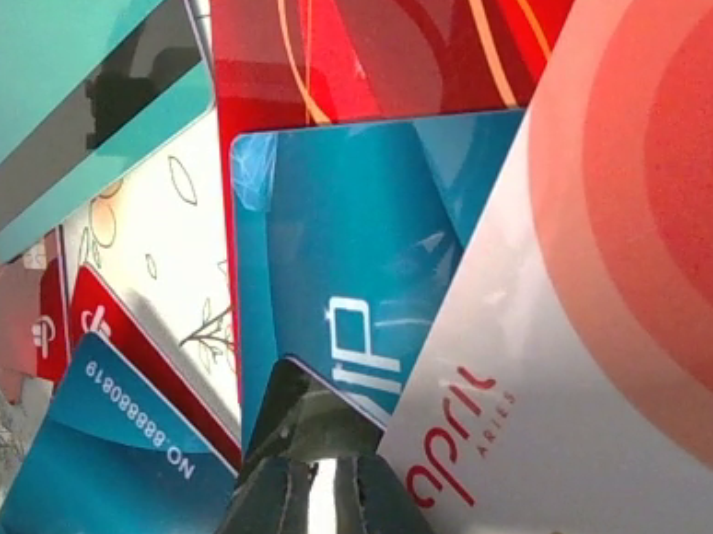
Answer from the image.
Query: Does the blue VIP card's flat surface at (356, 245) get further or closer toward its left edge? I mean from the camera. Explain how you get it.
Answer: Normal (right, down, forward): [-0.71, 0.11, -0.70]
Result: Further
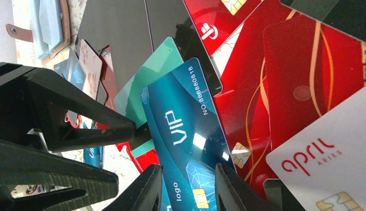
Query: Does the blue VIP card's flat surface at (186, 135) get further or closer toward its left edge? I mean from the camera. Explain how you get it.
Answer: Normal (right, down, forward): [-0.66, 0.10, -0.74]
Result: Further
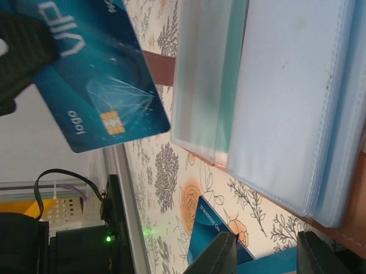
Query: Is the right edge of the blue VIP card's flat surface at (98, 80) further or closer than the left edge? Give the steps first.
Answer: Normal (right, down, forward): [-0.21, 0.30, -0.93]
Result: Closer
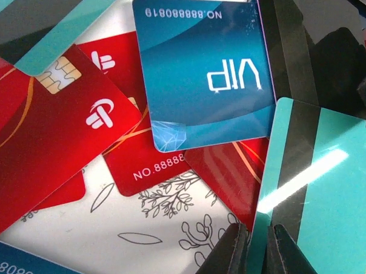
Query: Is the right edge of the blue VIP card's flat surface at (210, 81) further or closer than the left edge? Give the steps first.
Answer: Normal (right, down, forward): [0.12, -0.12, -0.99]
Result: Further
